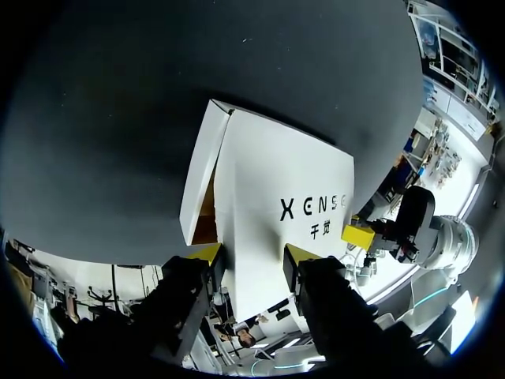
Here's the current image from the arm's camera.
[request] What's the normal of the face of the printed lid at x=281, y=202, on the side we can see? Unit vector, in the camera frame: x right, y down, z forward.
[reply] x=0.58, y=0.11, z=-0.81
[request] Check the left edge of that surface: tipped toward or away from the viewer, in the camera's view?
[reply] Toward the viewer
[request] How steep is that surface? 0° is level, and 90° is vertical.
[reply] 34 degrees
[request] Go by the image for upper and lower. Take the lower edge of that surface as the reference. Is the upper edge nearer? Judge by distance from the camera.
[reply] Yes
